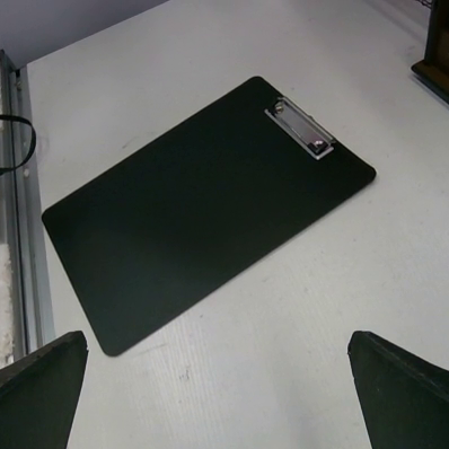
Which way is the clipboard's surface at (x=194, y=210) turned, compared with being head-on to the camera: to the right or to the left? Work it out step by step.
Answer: Normal (right, down, forward): [-0.24, -0.55, -0.80]
Result: to the left
